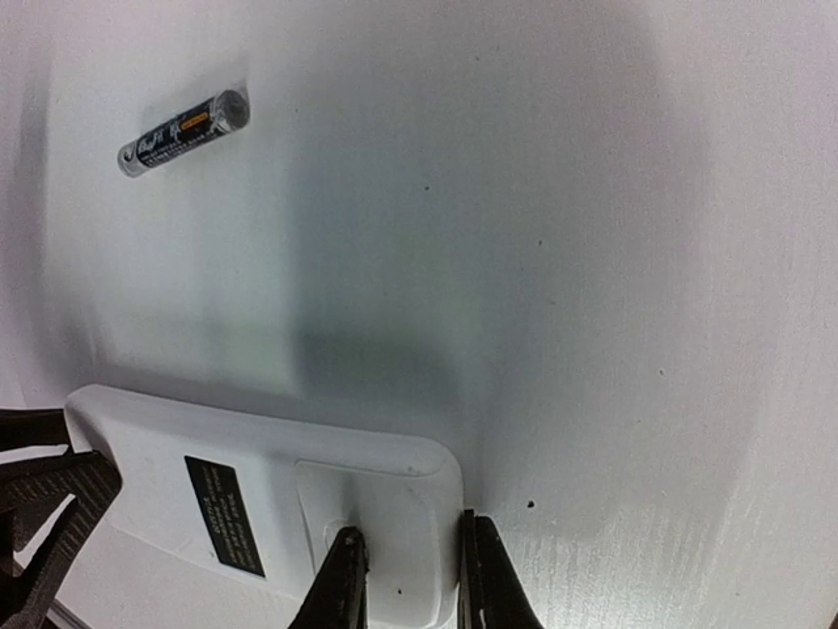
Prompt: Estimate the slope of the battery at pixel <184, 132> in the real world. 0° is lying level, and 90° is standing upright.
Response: 1°

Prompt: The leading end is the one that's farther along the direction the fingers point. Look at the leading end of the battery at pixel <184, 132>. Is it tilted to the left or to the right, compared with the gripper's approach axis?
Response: left

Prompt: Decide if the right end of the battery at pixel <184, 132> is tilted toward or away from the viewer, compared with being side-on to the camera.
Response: toward

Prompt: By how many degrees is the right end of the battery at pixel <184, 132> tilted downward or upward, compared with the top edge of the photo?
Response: 27° up

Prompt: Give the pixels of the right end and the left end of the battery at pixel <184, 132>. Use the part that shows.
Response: <249, 101> and <120, 167>

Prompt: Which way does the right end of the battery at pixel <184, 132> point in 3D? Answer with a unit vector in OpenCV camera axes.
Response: [0.94, -0.11, -0.32]

